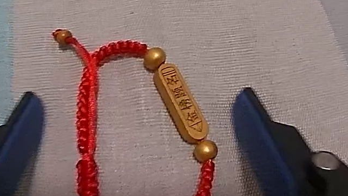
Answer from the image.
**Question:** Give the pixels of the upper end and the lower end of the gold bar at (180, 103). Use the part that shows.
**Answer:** (162, 64) and (198, 142)

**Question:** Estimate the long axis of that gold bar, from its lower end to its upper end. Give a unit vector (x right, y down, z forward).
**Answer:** x=-0.40, y=-0.88, z=0.25

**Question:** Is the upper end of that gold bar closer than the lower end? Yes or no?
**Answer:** No

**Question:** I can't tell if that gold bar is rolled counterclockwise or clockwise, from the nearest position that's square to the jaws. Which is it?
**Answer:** CCW

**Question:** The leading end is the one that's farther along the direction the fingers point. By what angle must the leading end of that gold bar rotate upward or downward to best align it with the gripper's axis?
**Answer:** Turn it 42 degrees down

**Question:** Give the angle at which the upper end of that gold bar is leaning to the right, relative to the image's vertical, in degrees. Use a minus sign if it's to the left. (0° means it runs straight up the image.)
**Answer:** -25

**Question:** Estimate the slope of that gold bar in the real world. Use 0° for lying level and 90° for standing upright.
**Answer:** 3 degrees

